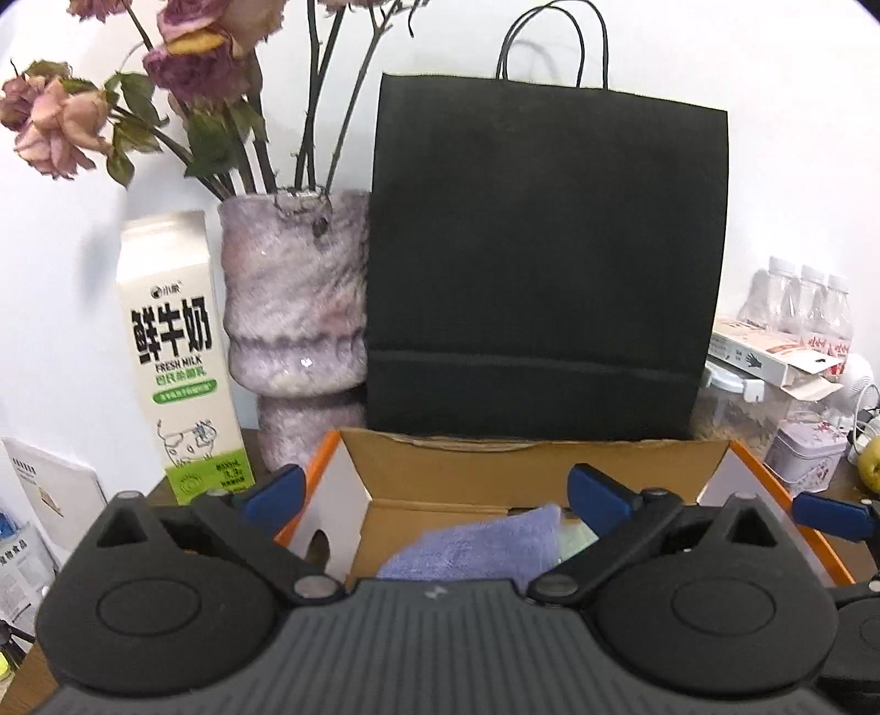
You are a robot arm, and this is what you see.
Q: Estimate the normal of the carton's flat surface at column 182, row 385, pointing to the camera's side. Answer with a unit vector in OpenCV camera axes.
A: [0.54, 0.29, -0.79]
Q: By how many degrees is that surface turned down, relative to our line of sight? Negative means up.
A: 20
